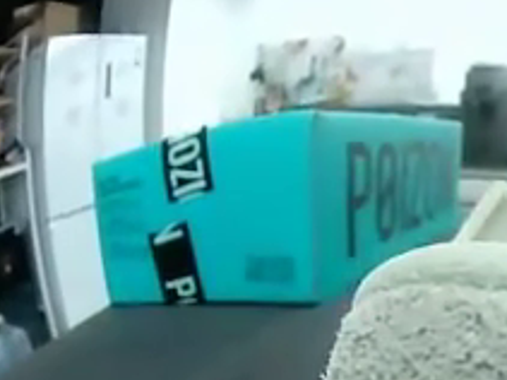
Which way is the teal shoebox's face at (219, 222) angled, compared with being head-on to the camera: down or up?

Down.

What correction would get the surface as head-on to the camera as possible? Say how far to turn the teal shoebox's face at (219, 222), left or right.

Turn it 40 degrees right.

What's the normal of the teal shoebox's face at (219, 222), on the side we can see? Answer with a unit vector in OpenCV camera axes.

(-0.59, 0.13, -0.79)

